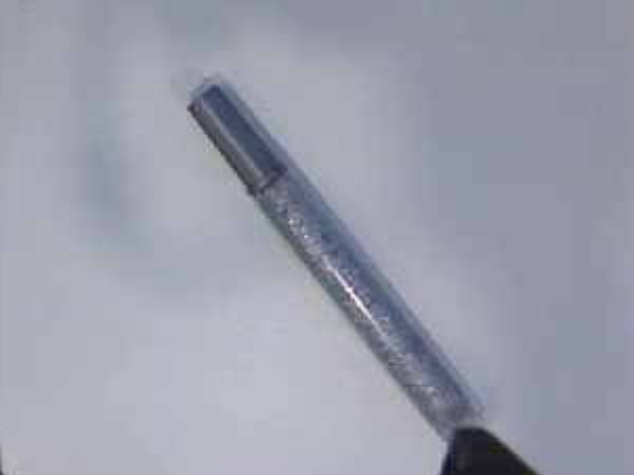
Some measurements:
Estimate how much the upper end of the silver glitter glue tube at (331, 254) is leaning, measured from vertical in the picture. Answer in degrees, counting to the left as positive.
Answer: 37
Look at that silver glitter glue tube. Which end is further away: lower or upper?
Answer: Lower
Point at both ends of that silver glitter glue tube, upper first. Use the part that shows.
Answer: (202, 84) and (464, 429)
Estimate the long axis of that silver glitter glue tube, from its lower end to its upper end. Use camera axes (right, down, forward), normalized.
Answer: (-0.60, -0.79, -0.13)
